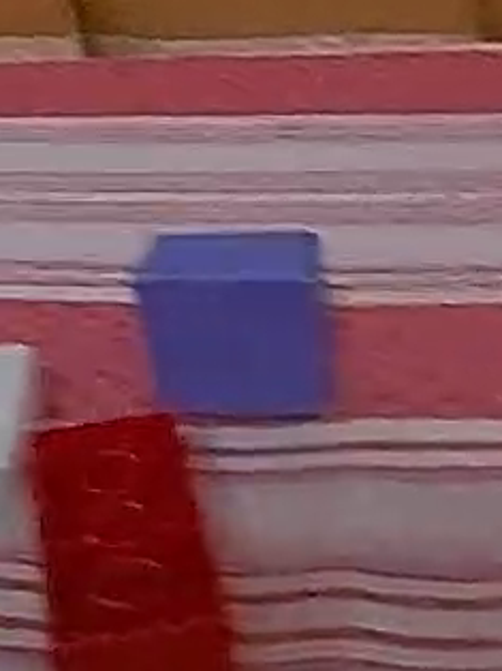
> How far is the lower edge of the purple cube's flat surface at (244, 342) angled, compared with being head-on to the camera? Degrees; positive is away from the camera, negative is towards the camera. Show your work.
Normal (right, down, forward): (-0.16, 0.49, -0.86)
Result: 30
